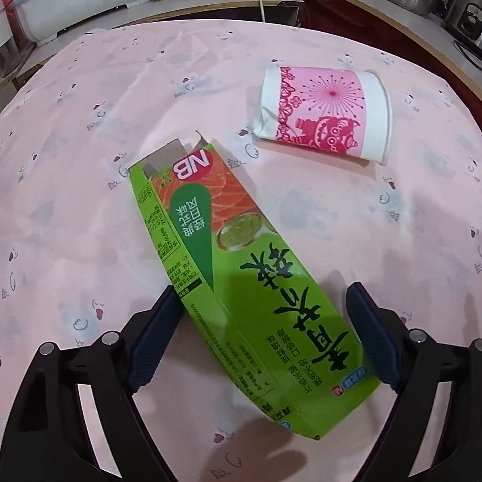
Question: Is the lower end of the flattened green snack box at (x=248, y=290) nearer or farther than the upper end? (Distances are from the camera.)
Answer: Nearer.

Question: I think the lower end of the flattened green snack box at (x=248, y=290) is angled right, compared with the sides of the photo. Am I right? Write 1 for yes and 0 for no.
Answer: 1

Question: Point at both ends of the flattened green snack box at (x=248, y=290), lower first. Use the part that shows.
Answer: (x=345, y=421) and (x=164, y=147)

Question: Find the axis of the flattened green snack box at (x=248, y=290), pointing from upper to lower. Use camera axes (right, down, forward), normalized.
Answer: (0.52, 0.80, -0.30)

